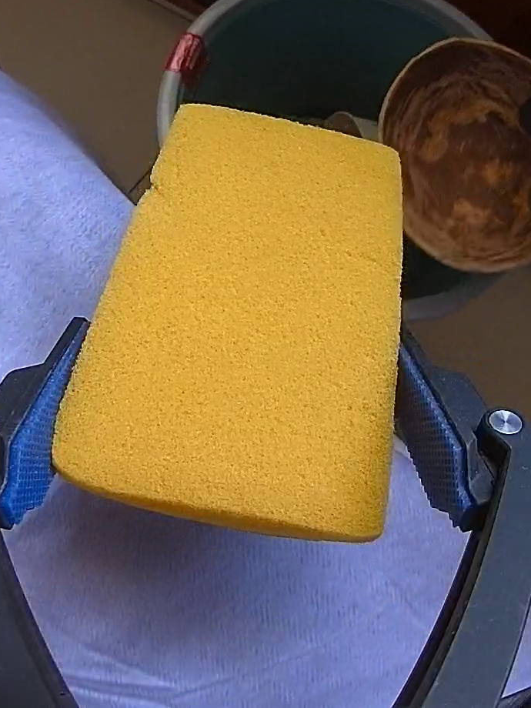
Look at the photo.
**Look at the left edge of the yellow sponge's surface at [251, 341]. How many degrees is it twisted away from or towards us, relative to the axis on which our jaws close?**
towards by 4 degrees

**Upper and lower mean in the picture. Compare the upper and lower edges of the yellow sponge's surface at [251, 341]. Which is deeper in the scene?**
upper

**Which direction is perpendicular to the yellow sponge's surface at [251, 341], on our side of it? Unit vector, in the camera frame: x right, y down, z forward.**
[0.14, -0.33, -0.93]

